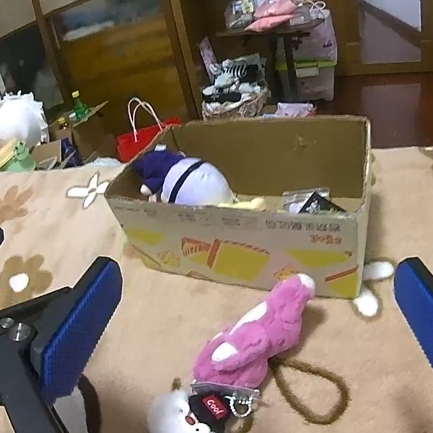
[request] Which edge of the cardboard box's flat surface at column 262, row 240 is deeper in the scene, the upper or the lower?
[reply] the lower edge
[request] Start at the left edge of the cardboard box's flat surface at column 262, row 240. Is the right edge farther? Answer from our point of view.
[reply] no
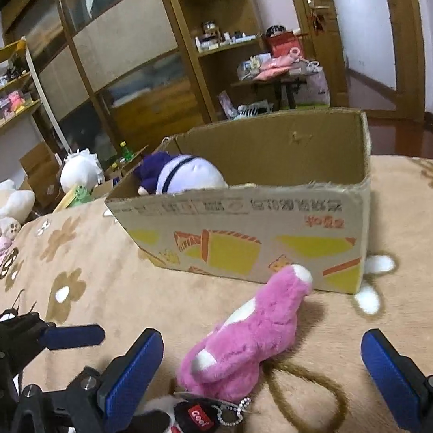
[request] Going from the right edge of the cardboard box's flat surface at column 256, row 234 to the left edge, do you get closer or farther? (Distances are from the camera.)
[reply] farther
